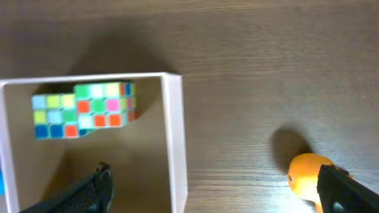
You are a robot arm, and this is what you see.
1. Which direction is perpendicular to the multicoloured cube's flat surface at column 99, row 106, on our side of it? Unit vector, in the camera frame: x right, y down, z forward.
x=-0.11, y=0.12, z=-0.99
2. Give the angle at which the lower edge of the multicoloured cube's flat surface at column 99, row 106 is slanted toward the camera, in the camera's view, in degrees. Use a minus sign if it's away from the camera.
-7
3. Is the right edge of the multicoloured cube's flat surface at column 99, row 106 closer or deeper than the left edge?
closer
